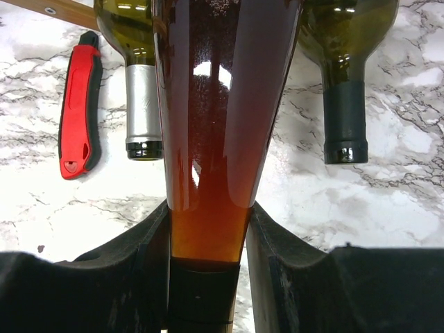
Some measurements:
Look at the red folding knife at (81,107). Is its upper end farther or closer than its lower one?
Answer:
farther
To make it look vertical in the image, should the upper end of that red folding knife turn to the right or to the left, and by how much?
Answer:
turn it left by 3 degrees
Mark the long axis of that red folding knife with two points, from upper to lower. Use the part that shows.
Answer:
(85,29) and (76,180)
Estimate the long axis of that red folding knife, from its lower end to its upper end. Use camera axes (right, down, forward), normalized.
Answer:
x=0.02, y=-1.00, z=0.08
